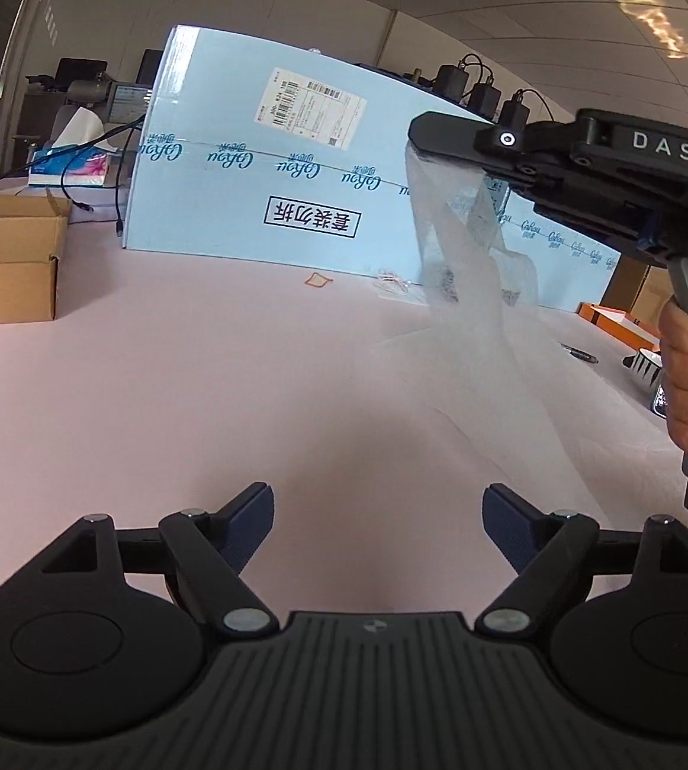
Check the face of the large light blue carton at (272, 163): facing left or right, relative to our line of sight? Right.
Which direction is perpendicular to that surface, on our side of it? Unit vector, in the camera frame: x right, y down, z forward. x=0.38, y=0.54, z=-0.75
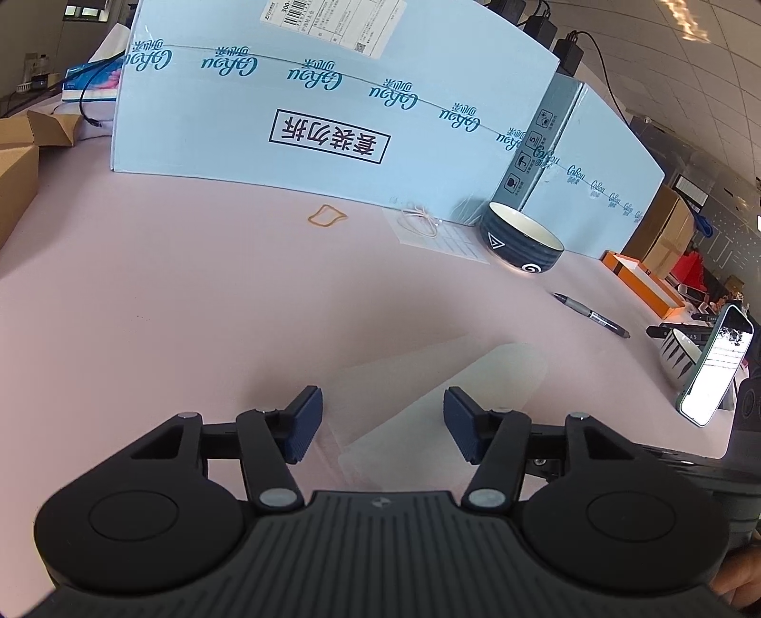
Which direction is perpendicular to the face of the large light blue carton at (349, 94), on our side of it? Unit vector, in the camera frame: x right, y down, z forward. x=0.30, y=0.66, z=-0.69
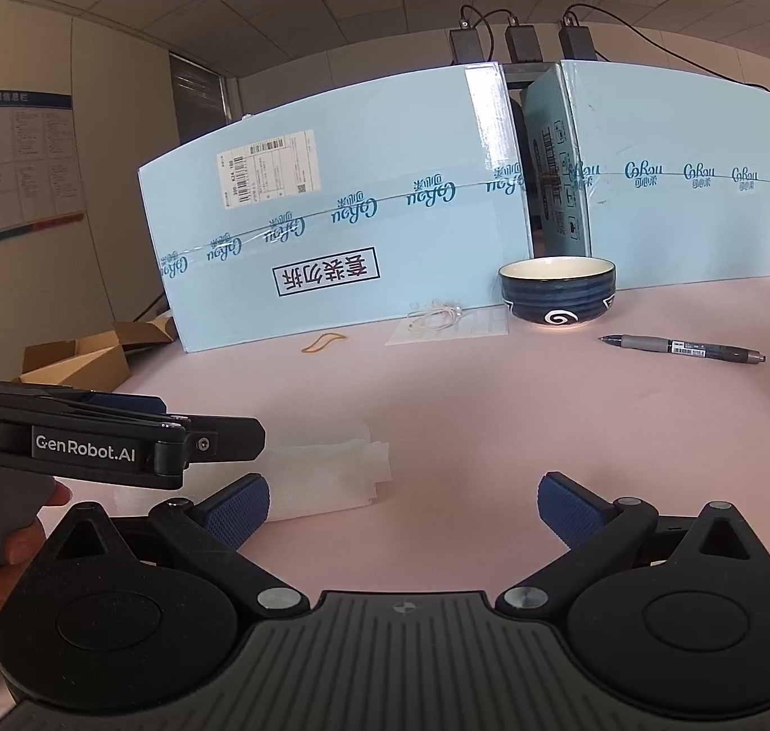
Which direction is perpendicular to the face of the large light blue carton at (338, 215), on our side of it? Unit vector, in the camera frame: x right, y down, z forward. x=-0.16, y=0.40, z=-0.90
